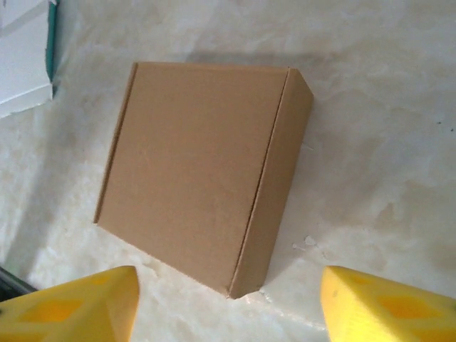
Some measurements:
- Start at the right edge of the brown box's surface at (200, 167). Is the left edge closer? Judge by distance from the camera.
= No
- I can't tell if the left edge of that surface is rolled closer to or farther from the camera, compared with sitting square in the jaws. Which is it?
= Farther
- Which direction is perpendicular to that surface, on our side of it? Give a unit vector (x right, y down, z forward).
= x=-0.49, y=-0.12, z=-0.86
